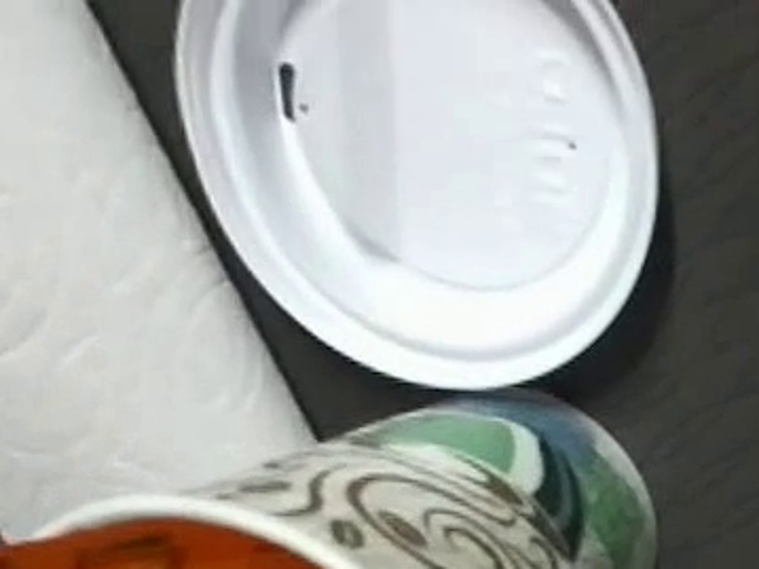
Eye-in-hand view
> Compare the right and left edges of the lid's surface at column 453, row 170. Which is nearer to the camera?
right
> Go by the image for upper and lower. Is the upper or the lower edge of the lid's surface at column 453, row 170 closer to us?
upper
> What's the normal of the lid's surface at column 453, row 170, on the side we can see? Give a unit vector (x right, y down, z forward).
(-0.46, 0.21, -0.86)
